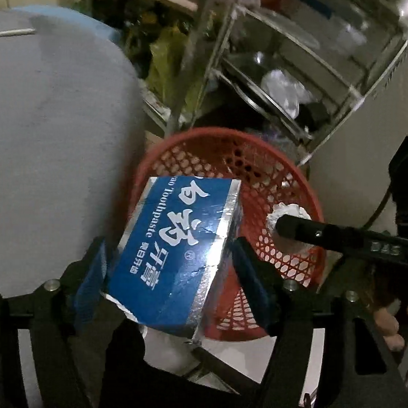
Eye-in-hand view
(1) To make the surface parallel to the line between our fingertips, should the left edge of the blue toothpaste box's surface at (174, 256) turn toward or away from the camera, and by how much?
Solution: turn it 12 degrees toward the camera
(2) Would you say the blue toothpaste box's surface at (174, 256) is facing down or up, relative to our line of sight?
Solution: up
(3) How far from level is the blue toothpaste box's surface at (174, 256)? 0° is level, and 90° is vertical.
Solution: 23 degrees
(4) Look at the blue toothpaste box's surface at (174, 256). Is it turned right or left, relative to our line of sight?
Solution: left
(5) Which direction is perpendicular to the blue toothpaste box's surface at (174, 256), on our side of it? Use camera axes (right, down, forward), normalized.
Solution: [-0.07, -0.56, -0.82]
